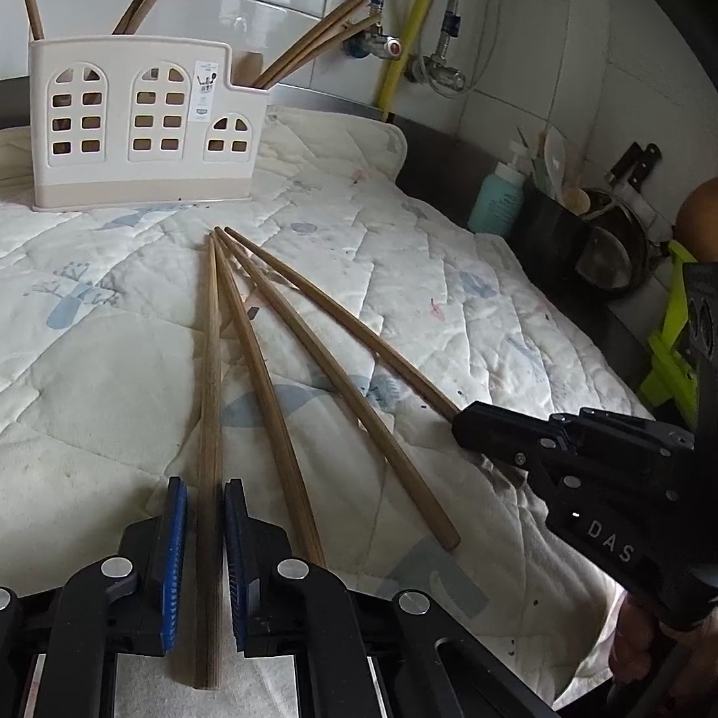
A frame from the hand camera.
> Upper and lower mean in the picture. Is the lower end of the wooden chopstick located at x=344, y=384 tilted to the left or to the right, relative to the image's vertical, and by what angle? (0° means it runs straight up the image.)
right by 37°
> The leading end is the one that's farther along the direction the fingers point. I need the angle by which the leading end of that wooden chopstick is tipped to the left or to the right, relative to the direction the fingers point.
left by 25°
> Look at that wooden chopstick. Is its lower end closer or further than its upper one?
closer
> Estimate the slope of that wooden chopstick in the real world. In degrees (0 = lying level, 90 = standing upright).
0°
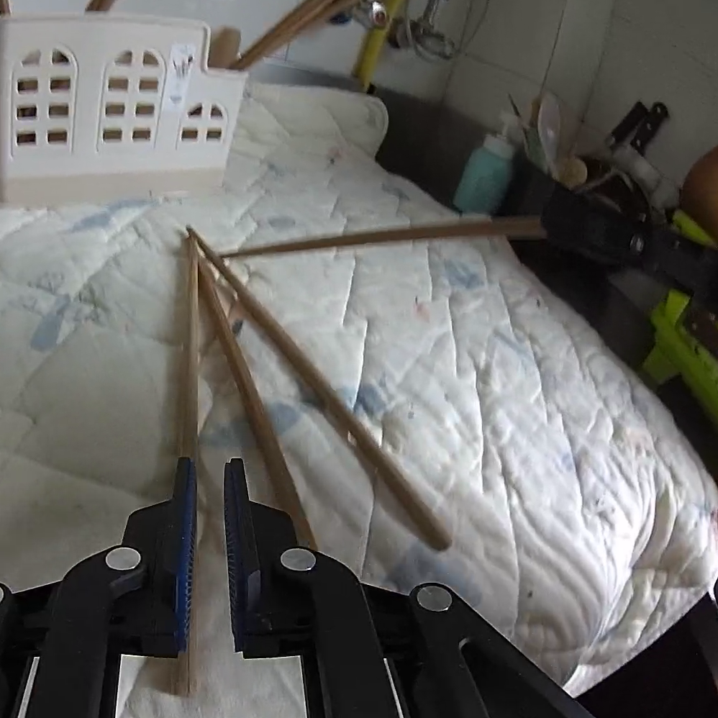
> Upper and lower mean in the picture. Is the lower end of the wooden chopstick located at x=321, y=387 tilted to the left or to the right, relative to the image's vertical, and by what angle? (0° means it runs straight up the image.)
right by 39°
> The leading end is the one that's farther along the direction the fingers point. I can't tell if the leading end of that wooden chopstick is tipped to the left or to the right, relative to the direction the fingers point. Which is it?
left
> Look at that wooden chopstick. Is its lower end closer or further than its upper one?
closer
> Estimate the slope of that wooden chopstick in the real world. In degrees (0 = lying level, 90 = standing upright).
1°
